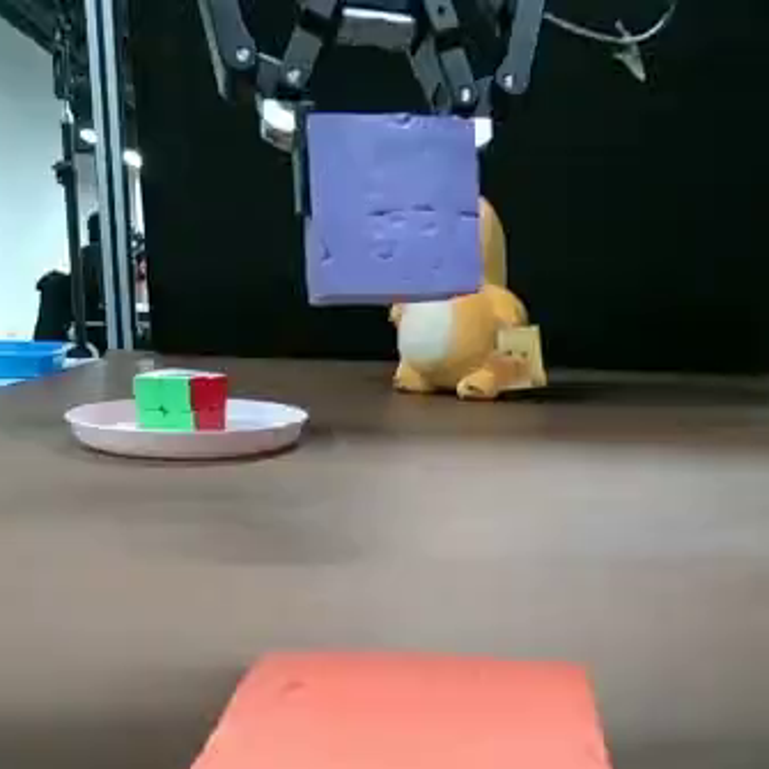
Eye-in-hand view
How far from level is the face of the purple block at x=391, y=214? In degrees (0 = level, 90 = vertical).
71°
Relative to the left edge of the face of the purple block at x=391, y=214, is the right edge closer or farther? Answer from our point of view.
Farther
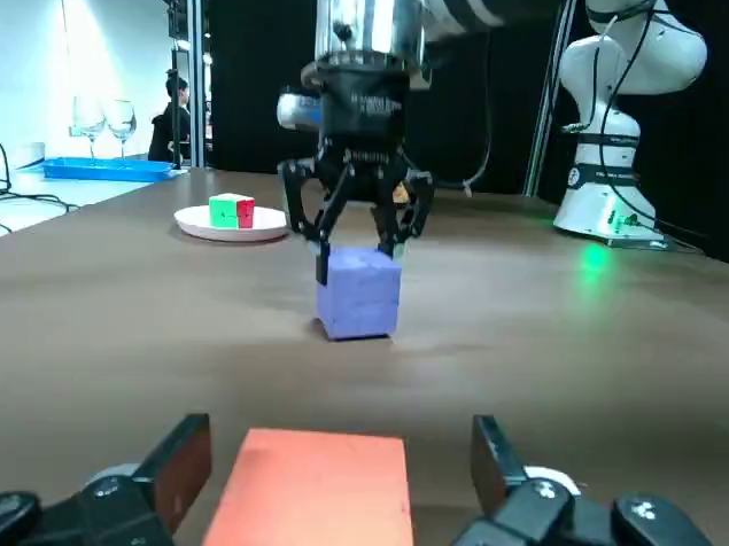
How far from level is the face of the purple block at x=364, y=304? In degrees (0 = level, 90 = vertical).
89°
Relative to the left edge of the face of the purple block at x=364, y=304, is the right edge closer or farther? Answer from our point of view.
Farther
